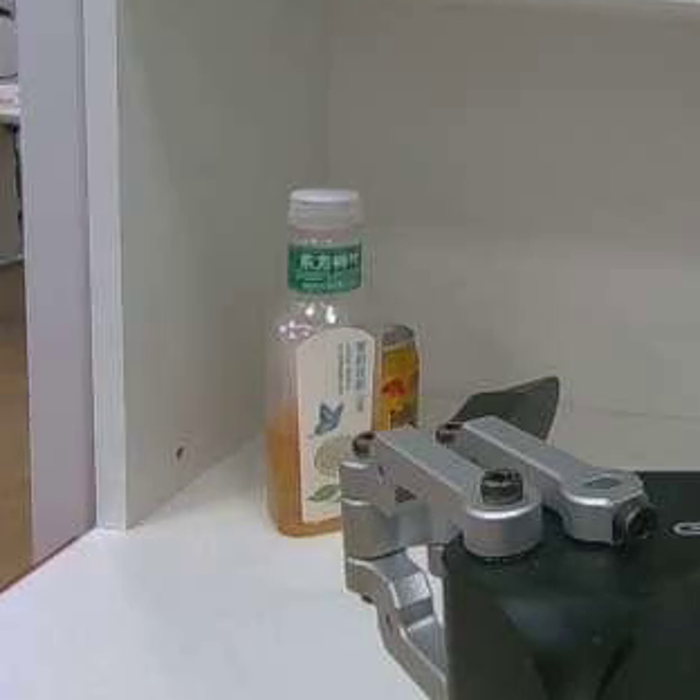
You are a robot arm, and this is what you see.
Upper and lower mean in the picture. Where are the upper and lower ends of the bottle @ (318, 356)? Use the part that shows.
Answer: (331, 190) and (305, 534)
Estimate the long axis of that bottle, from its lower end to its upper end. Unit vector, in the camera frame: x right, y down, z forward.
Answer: x=0.04, y=-0.98, z=-0.20
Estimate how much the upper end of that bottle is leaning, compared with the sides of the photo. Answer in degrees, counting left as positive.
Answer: -4
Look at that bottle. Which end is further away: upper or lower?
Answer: The lower end.
